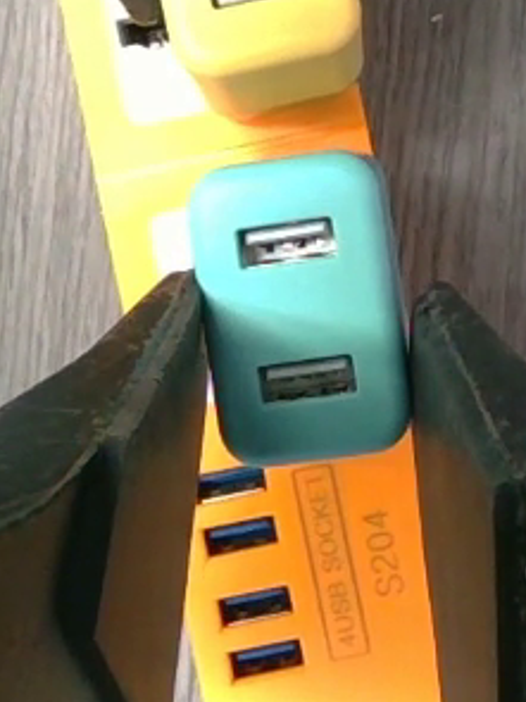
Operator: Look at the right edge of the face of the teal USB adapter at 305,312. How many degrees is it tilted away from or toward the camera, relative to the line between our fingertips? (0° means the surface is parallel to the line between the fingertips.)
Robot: toward the camera by 4 degrees
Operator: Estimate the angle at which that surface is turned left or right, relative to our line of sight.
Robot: left by 5 degrees
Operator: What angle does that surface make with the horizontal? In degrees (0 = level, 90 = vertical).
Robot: 3 degrees
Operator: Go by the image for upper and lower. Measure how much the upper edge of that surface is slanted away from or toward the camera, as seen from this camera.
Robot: toward the camera by 5 degrees
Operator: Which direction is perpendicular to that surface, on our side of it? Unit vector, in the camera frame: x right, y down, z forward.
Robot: [-0.13, 0.13, -0.98]
